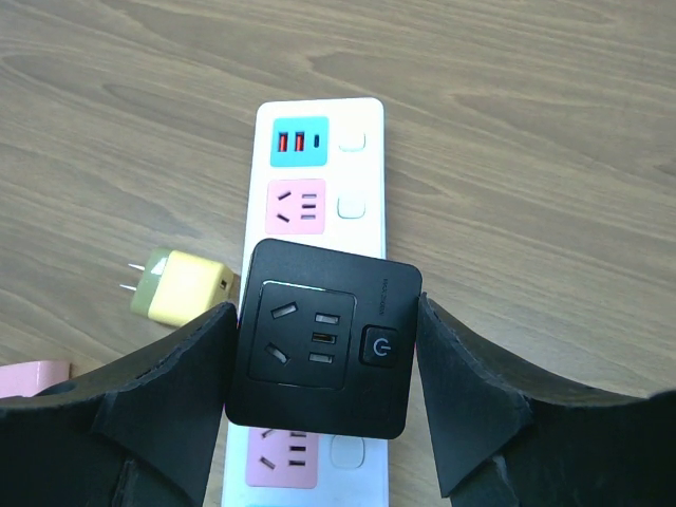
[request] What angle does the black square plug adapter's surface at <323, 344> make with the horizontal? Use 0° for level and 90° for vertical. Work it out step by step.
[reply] Normal (right, down, forward): (0.19, -0.22, -0.96)
Up: (-0.09, -0.31, -0.95)
Result: 17 degrees
